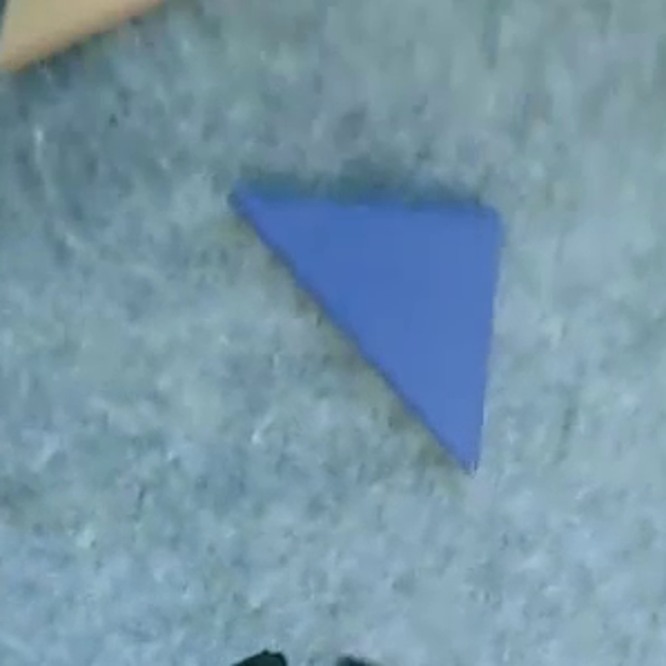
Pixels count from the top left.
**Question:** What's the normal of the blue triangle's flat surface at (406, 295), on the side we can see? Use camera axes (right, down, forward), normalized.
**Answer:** x=-0.01, y=0.09, z=-1.00

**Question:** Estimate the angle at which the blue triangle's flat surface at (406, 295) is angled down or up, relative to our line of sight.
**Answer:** Down by 3°

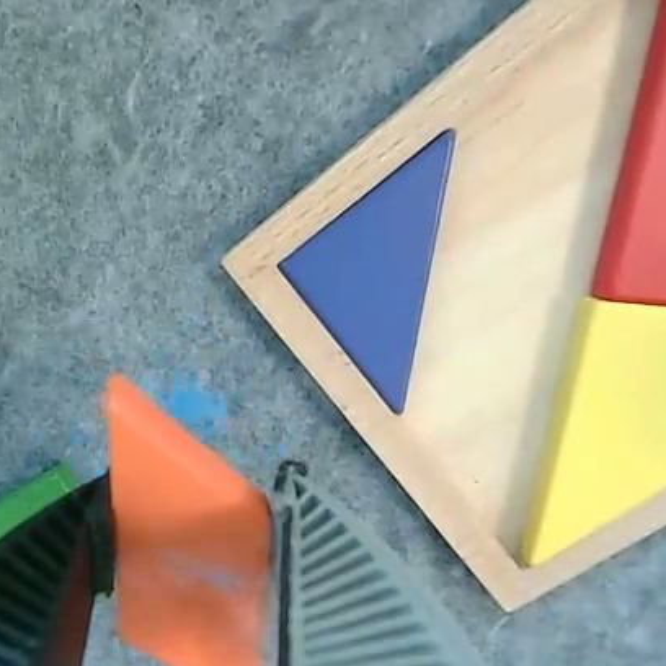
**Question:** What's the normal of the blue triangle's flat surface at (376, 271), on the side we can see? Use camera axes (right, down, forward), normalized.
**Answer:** x=0.07, y=0.18, z=-0.98

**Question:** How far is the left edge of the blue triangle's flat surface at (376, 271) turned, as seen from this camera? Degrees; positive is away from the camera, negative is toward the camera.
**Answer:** -7

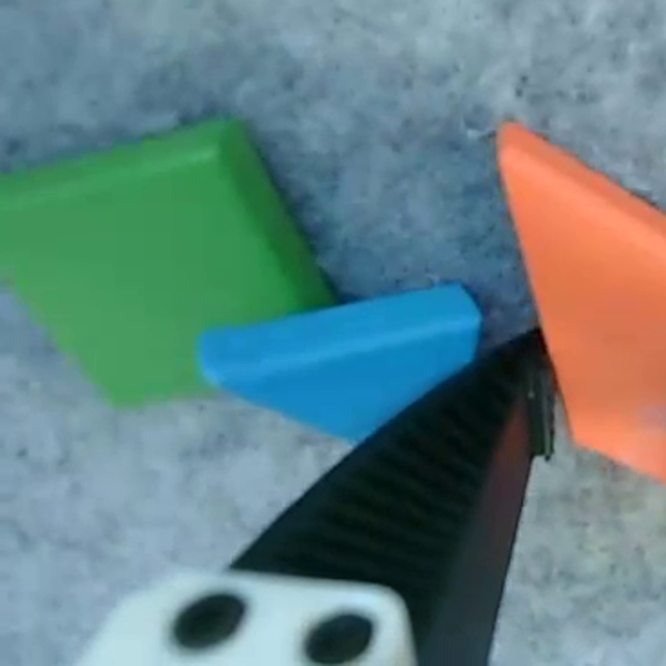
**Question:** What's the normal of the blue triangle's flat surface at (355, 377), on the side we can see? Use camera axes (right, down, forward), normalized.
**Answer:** x=0.15, y=0.60, z=-0.79

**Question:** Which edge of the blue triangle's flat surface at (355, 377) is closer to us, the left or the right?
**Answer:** Left

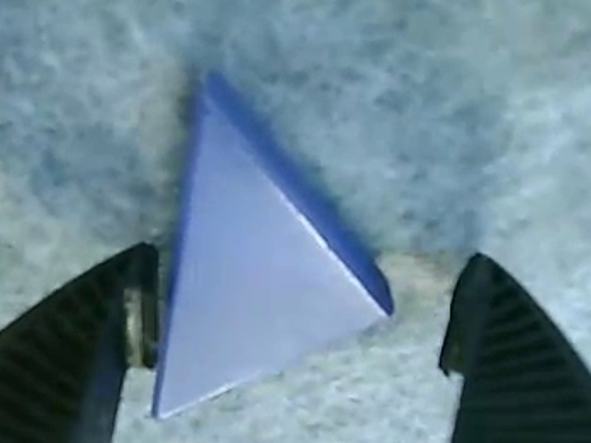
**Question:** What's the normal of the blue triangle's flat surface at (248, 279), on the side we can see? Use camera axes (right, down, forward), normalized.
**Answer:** x=0.02, y=0.60, z=-0.80

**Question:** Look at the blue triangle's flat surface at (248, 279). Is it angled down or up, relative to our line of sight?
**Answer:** Down

